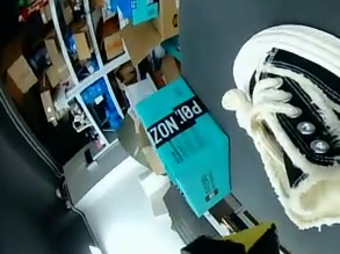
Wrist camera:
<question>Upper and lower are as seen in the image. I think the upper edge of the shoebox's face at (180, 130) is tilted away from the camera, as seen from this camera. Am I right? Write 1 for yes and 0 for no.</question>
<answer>1</answer>
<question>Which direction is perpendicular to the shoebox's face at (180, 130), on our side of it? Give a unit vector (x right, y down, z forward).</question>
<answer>[-0.17, -0.55, -0.82]</answer>
